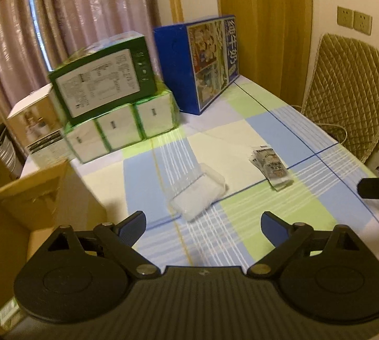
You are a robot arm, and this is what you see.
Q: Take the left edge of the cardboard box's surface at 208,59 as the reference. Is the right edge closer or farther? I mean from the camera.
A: Farther.
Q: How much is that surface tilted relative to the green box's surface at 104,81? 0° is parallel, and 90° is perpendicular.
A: 37 deg.
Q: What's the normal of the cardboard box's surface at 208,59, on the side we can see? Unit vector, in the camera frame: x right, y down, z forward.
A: (0.83, 0.29, -0.47)
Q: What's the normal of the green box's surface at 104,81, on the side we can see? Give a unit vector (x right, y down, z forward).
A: (0.35, 0.65, -0.67)
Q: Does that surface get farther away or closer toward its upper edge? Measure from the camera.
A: Closer.
